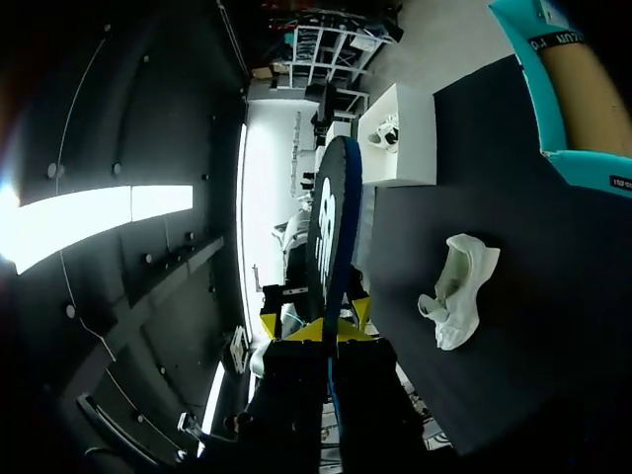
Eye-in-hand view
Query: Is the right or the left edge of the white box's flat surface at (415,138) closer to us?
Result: The left edge.
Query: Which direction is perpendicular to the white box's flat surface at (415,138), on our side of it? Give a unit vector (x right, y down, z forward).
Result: x=0.17, y=0.19, z=-0.97
